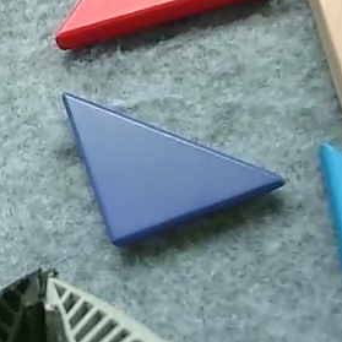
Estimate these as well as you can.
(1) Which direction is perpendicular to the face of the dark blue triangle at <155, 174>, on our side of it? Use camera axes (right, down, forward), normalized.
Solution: (-0.08, -0.29, -0.95)
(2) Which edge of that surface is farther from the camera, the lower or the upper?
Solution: Upper.
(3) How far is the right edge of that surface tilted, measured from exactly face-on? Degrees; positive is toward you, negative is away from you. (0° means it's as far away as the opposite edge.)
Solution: 6
